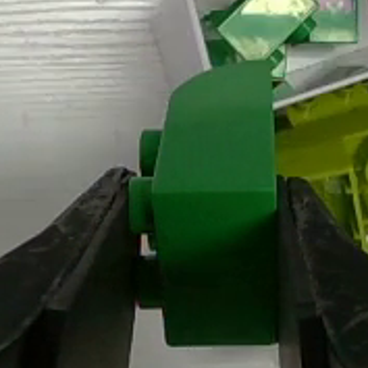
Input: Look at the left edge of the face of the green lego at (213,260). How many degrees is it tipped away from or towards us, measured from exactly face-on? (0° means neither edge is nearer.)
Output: Away by 2 deg
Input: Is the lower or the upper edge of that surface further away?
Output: Lower
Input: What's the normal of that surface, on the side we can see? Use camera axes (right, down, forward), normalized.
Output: [-0.06, 0.46, -0.89]
